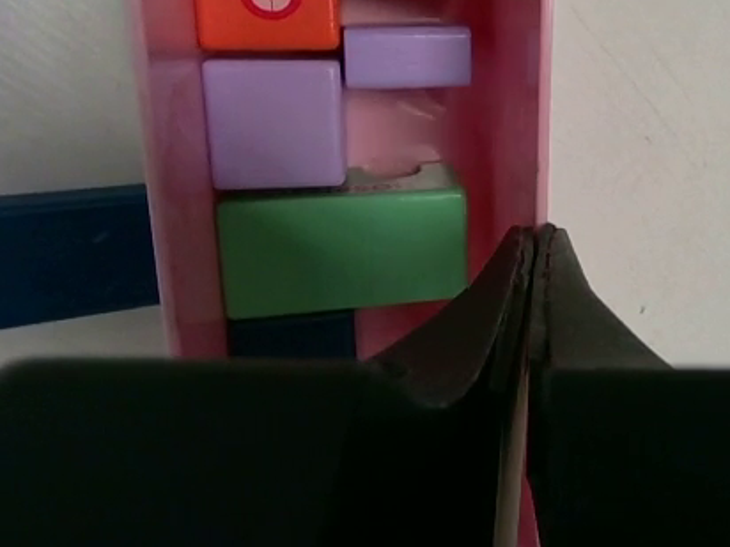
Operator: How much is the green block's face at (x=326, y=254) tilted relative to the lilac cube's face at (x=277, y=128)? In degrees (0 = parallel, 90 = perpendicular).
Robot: 2°
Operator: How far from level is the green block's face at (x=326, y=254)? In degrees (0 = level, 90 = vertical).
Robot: 7°
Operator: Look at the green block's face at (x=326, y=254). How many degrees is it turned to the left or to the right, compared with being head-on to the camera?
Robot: right by 5°
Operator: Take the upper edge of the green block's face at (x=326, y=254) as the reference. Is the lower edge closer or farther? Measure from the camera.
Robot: farther
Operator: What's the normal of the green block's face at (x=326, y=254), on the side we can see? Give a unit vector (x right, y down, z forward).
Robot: x=0.12, y=0.35, z=-0.93
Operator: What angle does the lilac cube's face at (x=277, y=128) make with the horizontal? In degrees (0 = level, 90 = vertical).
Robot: 6°
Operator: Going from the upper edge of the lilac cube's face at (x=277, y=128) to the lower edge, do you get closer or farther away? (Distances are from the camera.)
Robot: farther away
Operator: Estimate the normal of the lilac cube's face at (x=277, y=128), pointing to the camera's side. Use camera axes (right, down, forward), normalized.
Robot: x=0.14, y=0.37, z=-0.92
